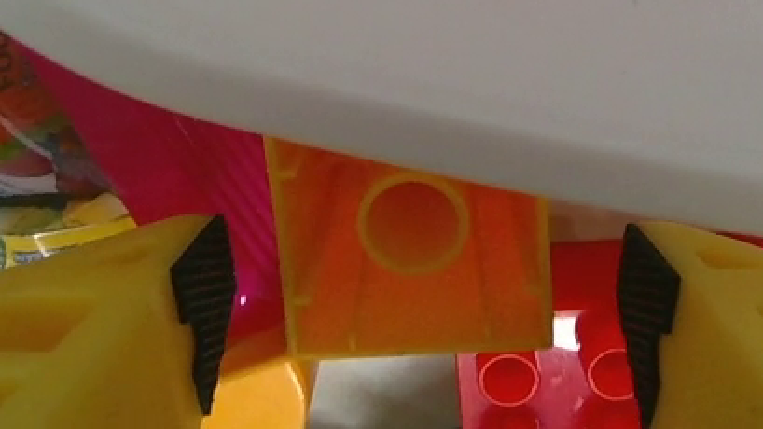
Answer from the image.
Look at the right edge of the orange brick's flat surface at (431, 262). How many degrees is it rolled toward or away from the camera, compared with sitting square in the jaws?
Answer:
0°
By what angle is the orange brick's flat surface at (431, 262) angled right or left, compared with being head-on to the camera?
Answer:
0°
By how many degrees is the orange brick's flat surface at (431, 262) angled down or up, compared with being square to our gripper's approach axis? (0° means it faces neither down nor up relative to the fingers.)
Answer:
up by 24°
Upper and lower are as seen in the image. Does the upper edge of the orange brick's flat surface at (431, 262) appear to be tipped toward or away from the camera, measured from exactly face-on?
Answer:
toward
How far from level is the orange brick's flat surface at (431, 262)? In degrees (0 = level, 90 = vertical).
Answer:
10°
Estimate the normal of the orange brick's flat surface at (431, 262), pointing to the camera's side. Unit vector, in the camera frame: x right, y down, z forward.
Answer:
(-0.06, 0.33, -0.94)
